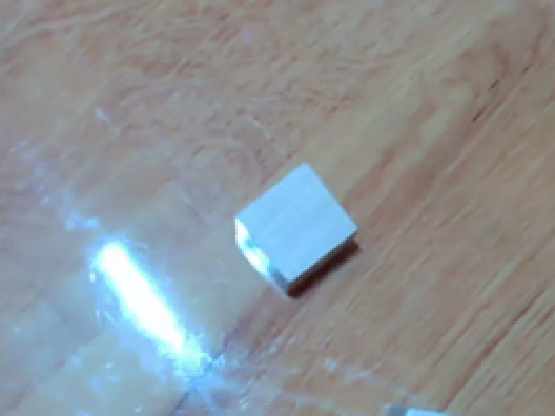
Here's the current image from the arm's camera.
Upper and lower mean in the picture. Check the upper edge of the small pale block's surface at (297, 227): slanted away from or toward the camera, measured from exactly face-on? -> away
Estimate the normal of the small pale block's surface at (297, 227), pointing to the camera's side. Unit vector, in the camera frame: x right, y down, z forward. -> [0.02, -0.19, -0.98]
